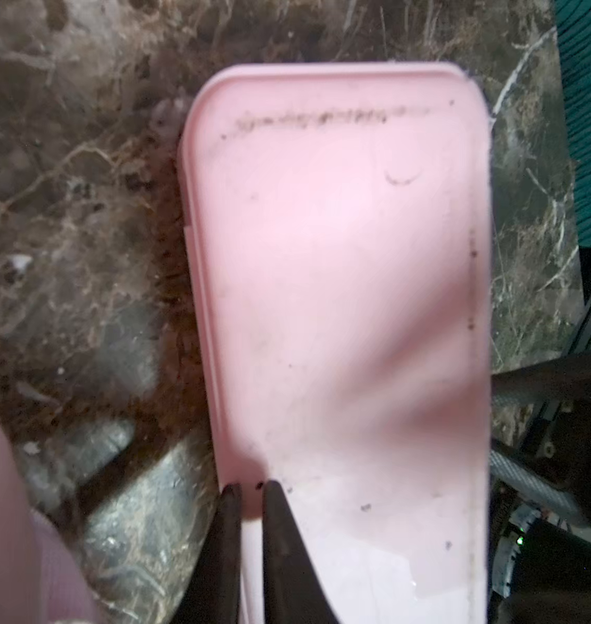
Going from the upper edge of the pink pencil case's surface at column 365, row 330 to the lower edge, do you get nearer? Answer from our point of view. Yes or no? No.
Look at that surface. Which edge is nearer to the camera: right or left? The left edge.
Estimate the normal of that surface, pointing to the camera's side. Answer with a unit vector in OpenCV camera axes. x=0.36, y=0.17, z=-0.92
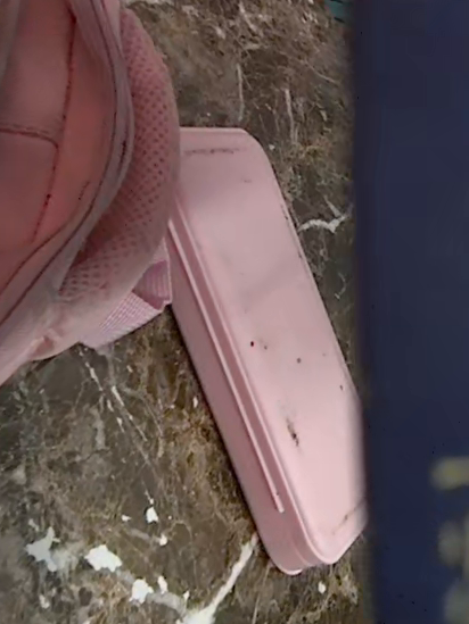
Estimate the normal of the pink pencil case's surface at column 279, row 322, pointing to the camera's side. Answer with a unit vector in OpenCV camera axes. x=0.74, y=-0.31, z=-0.59
